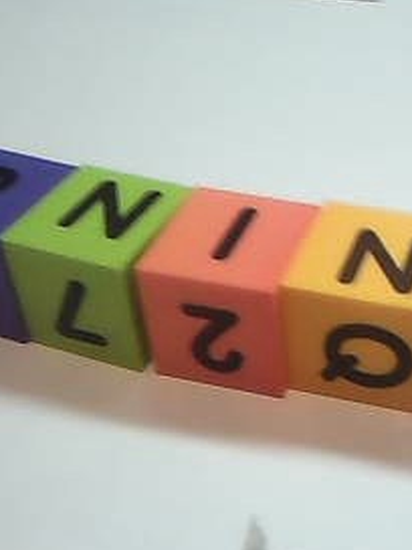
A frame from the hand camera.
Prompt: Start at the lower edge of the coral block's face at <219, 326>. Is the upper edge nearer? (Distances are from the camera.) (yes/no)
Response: yes

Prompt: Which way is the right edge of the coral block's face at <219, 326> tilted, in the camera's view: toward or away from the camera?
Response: toward the camera

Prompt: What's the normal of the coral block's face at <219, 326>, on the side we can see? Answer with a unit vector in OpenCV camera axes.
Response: (-0.36, 0.61, -0.71)

